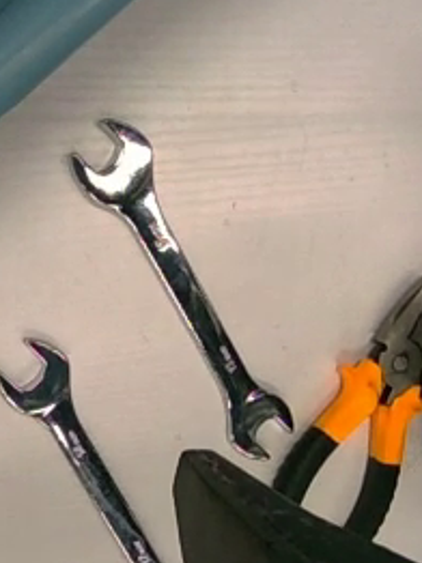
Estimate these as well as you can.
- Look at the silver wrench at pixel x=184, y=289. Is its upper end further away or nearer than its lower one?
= Nearer
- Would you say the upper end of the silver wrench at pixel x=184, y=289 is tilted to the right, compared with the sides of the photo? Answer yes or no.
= No
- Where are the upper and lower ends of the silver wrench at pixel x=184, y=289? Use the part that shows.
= x=94, y=125 and x=274, y=454
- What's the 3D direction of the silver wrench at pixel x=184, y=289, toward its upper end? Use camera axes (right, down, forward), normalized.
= x=-0.45, y=-0.84, z=-0.30
